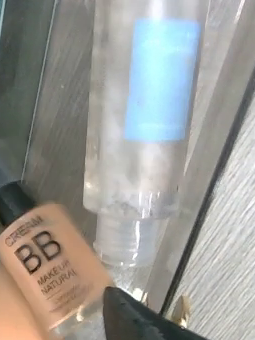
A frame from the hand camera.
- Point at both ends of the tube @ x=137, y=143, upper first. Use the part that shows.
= x=155, y=0 and x=121, y=266
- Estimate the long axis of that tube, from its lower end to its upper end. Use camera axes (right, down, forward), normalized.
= [0.10, -0.96, -0.26]
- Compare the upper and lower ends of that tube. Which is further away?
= lower
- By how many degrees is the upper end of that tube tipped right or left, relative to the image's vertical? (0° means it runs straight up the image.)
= 7 degrees right
